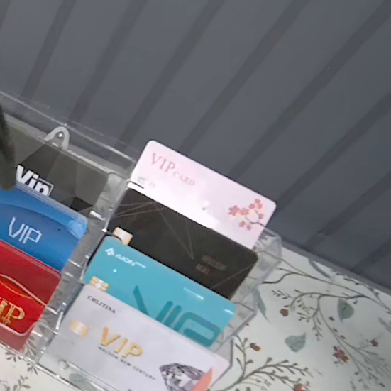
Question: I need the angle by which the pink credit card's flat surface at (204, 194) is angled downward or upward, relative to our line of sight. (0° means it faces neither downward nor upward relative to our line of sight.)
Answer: Up by 4°

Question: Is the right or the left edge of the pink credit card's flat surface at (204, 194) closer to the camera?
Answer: Left

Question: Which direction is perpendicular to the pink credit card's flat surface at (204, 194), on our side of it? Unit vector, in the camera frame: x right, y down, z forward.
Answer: (0.36, -0.07, -0.93)

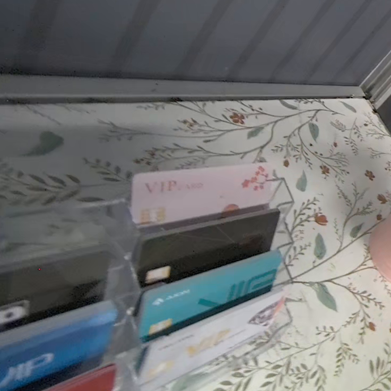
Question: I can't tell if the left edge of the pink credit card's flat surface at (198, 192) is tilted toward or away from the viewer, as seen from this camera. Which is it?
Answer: Toward

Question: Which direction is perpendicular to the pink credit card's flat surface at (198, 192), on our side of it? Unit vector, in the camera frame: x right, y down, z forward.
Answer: (0.46, 0.32, -0.83)

